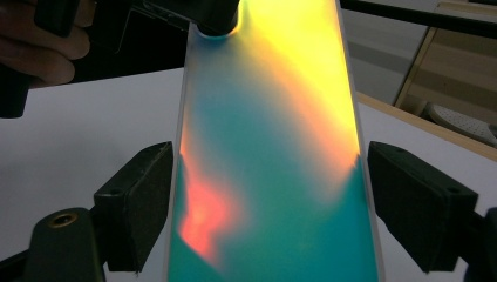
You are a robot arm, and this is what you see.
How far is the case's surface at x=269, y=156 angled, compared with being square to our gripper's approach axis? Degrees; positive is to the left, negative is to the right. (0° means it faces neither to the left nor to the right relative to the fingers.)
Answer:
3
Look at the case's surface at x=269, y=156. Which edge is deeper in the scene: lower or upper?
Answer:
the upper edge
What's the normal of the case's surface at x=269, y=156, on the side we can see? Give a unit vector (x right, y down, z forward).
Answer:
[-0.02, -0.40, -0.92]
